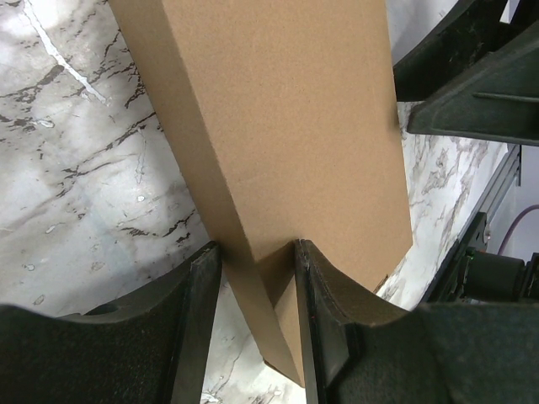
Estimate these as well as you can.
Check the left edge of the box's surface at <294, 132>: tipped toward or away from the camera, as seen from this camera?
toward
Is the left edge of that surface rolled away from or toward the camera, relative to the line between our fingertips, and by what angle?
toward by 43°
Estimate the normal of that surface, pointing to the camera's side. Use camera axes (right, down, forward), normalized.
x=0.69, y=0.12, z=-0.72
